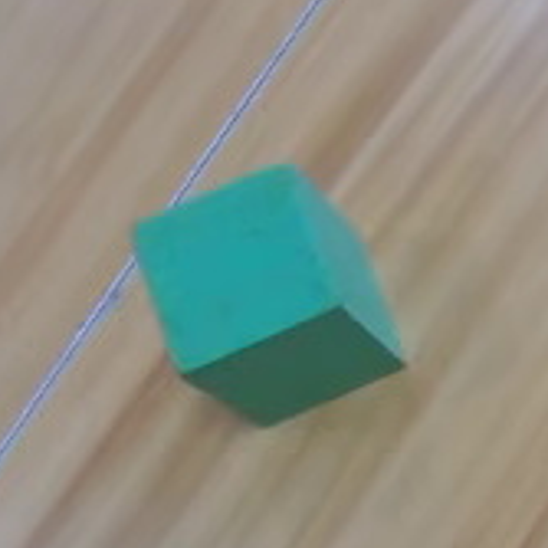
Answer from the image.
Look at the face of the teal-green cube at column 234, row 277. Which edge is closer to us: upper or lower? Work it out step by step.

Normal (right, down, forward): (-0.43, -0.37, -0.82)
Result: Lower

